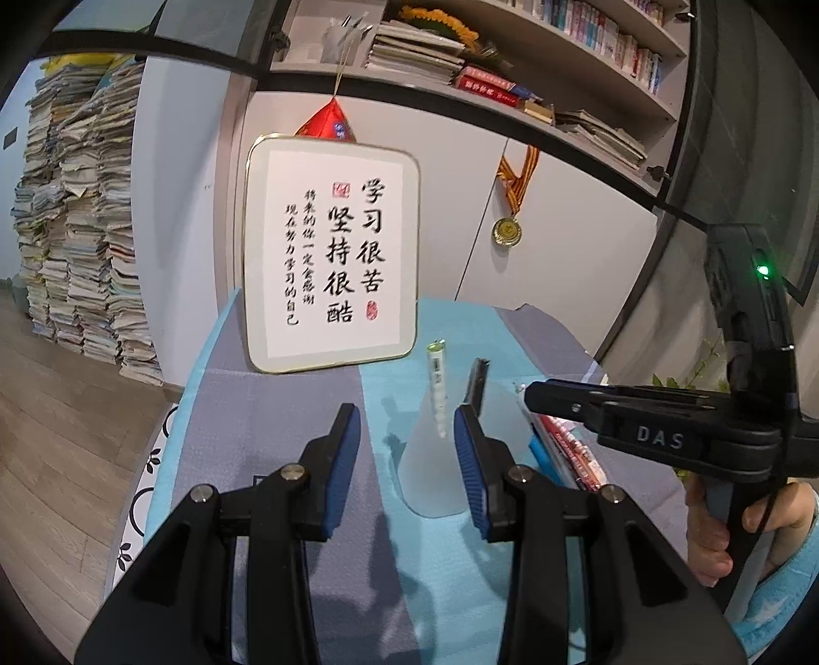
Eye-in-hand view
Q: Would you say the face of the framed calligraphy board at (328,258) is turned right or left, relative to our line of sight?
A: right
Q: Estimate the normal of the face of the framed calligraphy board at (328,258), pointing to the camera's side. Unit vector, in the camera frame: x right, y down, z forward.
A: [0.50, 0.19, -0.85]
